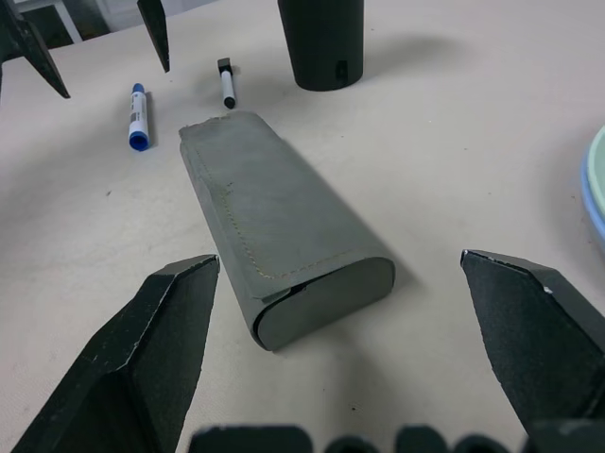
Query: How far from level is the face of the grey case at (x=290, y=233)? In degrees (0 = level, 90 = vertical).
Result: 5°
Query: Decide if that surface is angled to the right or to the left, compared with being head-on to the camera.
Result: Left
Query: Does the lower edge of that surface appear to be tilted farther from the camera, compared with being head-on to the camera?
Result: No
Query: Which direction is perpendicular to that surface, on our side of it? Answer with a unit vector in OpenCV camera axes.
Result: x=-0.12, y=-0.77, z=-0.63
